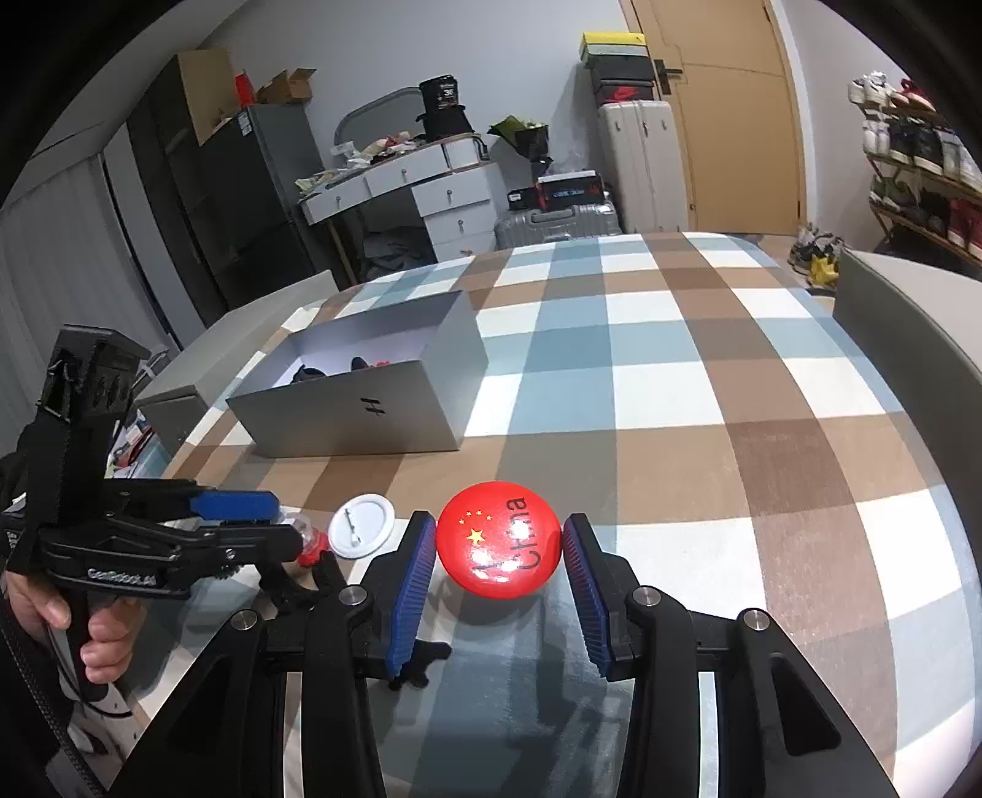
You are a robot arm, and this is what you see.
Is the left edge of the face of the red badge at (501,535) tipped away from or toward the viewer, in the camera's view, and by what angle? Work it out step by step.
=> Normal (right, down, forward): x=0.07, y=-0.69, z=-0.72
Result: 6 degrees toward
